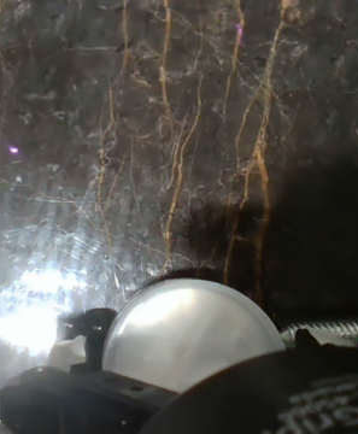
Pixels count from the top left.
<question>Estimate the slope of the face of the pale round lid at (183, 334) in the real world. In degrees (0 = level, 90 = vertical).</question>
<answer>6 degrees.</answer>
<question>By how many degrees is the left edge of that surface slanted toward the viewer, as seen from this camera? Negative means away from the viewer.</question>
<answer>4</answer>
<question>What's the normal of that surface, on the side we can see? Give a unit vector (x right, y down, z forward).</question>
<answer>[0.06, -0.02, -1.00]</answer>
